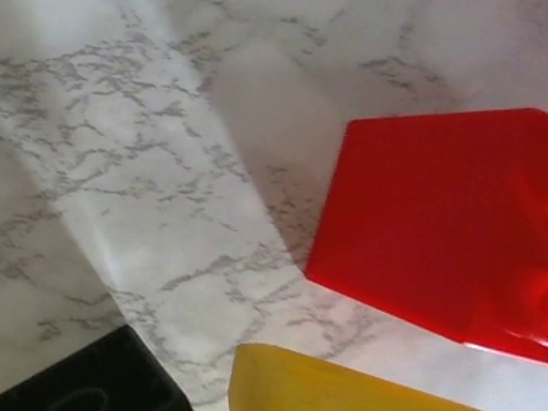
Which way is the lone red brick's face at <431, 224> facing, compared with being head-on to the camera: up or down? up
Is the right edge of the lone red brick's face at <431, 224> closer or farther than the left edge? closer
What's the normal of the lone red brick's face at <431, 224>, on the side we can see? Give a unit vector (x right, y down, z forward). [-0.83, -0.24, -0.50]
